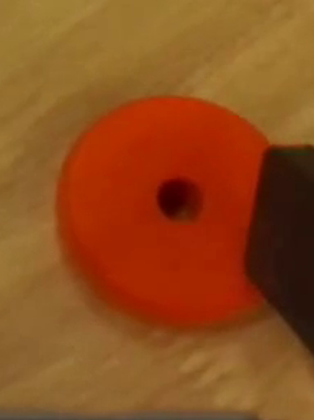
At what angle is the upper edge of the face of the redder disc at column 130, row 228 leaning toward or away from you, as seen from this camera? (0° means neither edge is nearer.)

away by 15 degrees

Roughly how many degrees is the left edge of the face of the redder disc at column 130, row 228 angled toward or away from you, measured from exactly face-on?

toward by 12 degrees

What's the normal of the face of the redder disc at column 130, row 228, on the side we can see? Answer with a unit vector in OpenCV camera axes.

x=0.23, y=-0.27, z=-0.94

